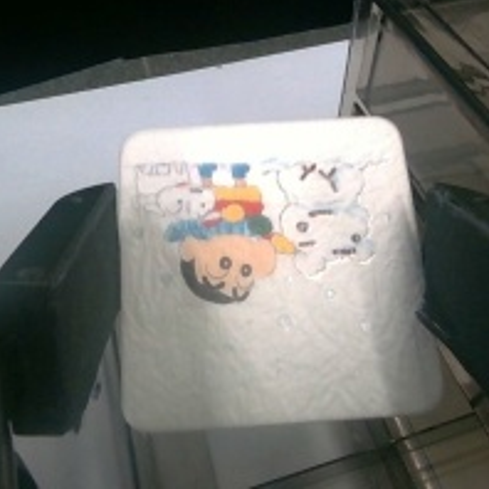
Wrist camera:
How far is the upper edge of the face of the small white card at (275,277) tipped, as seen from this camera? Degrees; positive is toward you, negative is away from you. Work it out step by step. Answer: Normal (right, down, forward): x=0.07, y=-0.11, z=-0.99
Result: -3
